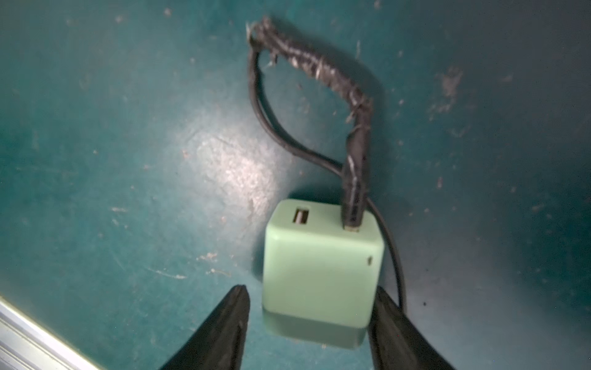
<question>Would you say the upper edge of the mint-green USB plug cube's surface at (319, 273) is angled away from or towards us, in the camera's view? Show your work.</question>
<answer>Normal (right, down, forward): [-0.15, 0.24, -0.96]
Result: Towards.</answer>
